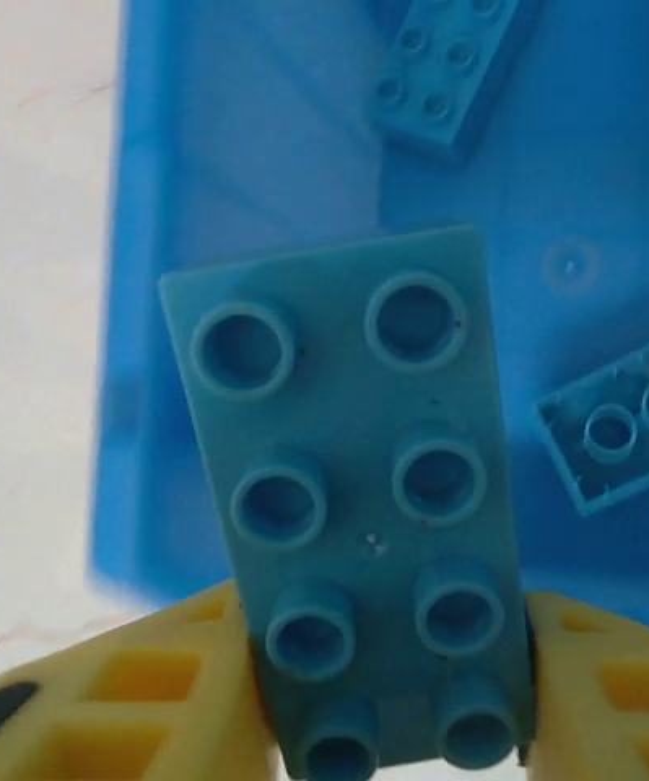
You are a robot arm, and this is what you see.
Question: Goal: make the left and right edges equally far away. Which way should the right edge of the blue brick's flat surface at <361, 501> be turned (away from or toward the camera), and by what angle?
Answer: turn it away from the camera by 2°

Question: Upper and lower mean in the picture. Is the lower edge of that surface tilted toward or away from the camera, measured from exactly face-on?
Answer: away

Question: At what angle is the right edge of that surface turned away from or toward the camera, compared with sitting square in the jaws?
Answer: away by 1°

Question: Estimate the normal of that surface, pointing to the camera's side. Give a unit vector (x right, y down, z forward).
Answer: [-0.09, 0.24, -0.97]

